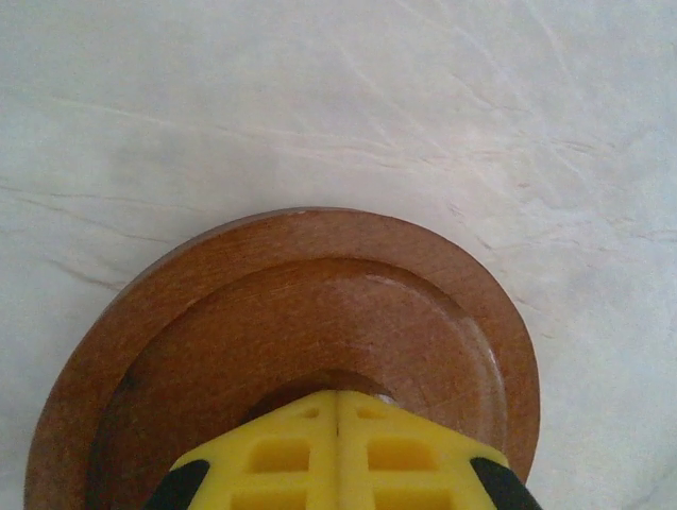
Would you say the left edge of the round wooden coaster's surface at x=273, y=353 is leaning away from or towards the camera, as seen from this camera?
Towards.
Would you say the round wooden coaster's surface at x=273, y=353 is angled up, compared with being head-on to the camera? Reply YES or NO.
NO
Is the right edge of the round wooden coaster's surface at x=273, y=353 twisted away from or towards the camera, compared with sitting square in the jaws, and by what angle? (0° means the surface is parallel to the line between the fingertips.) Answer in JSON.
{"direction": "away", "degrees": 15}
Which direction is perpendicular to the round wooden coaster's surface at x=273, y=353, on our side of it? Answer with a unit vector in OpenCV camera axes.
(0.28, 0.21, -0.94)
